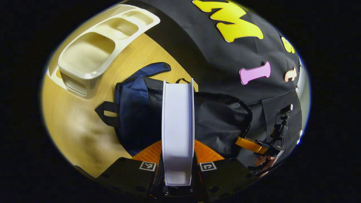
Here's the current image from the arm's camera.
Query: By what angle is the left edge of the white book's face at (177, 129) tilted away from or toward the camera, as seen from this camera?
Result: 1 deg toward.
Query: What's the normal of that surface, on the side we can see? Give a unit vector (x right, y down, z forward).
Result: x=0.05, y=-0.25, z=-0.97
